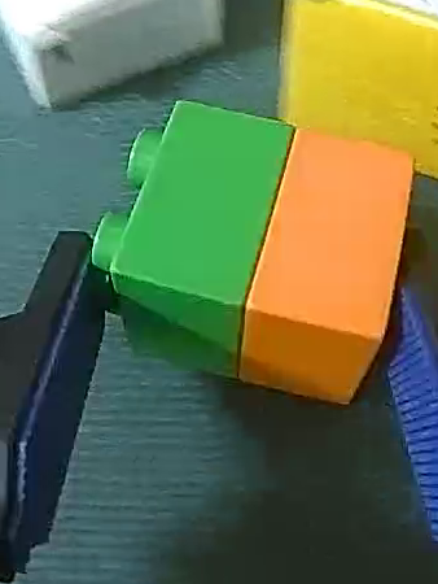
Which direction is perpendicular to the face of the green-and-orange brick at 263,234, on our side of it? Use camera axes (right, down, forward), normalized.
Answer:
x=-0.01, y=-0.40, z=-0.92
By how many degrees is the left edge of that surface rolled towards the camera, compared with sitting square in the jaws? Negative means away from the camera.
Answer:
0
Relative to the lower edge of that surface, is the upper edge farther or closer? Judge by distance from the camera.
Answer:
farther
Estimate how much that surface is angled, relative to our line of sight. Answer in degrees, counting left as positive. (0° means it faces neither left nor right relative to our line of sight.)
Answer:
-2
